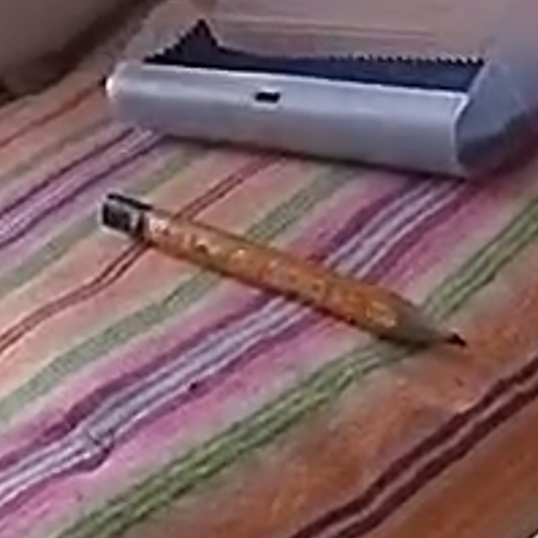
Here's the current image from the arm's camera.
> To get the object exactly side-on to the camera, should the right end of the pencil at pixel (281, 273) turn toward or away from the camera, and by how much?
turn it away from the camera by 50 degrees
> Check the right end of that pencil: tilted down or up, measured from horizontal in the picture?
down
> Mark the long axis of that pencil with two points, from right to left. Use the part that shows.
(459, 342) and (100, 210)
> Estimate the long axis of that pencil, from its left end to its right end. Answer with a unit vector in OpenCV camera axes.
[0.62, 0.20, -0.76]
